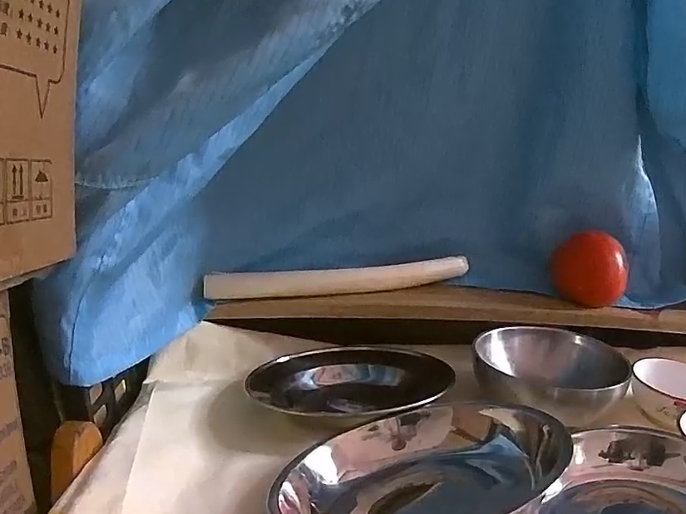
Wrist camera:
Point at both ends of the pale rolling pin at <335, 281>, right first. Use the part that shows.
<469, 273> and <203, 294>
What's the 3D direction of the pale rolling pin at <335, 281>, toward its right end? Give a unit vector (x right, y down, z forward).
x=0.97, y=-0.06, z=0.26
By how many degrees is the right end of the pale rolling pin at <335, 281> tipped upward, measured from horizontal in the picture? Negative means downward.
5
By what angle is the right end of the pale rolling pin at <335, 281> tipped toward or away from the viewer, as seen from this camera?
away from the viewer by 15 degrees
